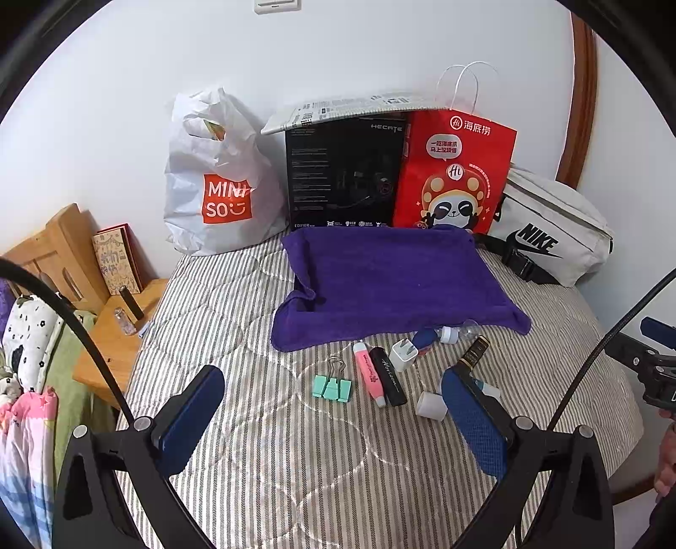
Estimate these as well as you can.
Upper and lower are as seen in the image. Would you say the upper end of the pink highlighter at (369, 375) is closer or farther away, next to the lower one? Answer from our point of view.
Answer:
Farther away.
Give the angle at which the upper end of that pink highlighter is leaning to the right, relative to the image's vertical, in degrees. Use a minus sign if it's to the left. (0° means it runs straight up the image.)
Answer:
-22
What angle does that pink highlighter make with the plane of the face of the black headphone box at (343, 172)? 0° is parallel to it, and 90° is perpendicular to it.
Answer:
78 degrees.
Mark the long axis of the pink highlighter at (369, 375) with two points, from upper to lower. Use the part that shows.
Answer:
(356, 342) and (382, 407)
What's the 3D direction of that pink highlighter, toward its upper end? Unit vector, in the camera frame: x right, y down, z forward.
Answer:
[-0.28, -0.65, 0.70]
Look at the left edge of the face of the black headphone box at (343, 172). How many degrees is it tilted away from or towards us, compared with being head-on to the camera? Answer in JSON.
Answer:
{"direction": "towards", "degrees": 6}
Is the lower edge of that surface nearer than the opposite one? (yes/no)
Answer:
No.
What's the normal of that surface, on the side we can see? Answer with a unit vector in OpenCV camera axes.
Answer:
[0.08, 0.65, -0.76]
